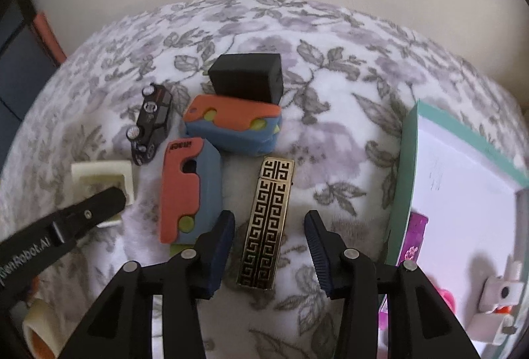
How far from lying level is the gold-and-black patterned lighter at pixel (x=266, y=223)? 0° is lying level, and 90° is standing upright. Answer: 1°
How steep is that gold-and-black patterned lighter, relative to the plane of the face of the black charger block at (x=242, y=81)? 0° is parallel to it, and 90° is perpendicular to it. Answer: 73°
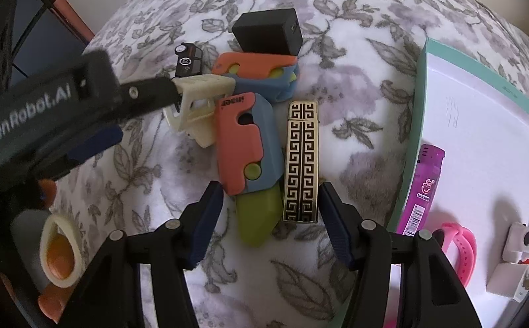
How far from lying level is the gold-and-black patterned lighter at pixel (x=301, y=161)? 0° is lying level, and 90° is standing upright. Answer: 2°
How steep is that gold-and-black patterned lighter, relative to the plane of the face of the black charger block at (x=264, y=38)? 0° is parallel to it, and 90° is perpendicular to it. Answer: 67°
